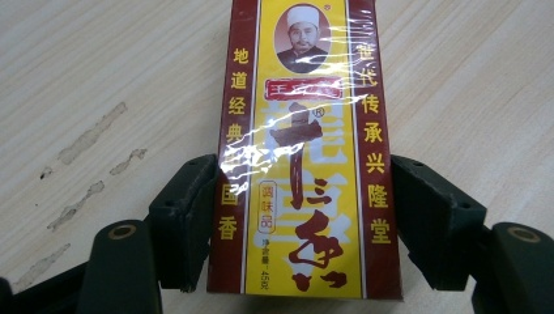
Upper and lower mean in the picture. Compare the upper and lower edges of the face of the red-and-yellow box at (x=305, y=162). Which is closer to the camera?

Lower

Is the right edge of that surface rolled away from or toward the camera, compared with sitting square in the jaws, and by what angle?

Toward by 3 deg

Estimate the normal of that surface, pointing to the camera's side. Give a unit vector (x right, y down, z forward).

[-0.05, -0.30, -0.95]

